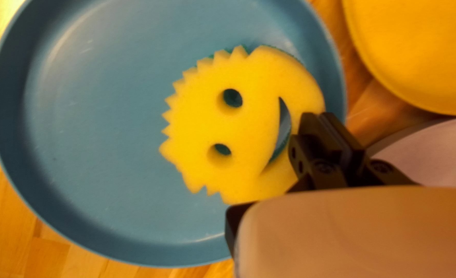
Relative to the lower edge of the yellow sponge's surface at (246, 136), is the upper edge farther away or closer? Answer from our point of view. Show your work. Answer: Normal (right, down, forward): (-0.06, 0.29, -0.96)
Result: Closer
